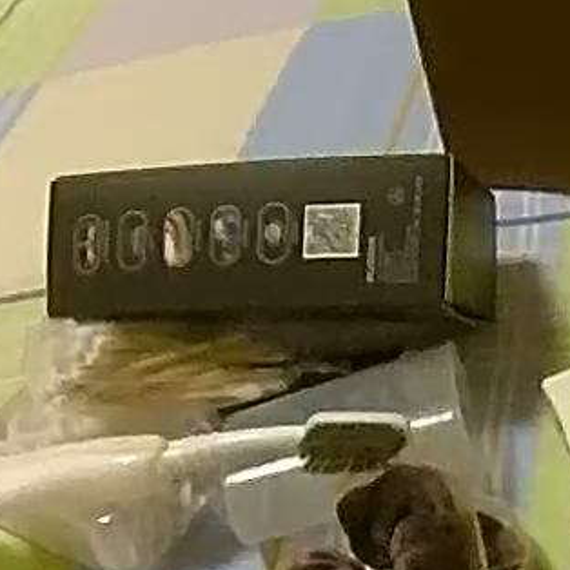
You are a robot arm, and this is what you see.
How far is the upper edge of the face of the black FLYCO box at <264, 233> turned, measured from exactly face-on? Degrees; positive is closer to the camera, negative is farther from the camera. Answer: -9
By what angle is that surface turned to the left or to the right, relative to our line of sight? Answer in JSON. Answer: {"direction": "left", "degrees": 19}
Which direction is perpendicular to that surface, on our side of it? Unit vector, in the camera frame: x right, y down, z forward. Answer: [-0.31, -0.11, -0.94]
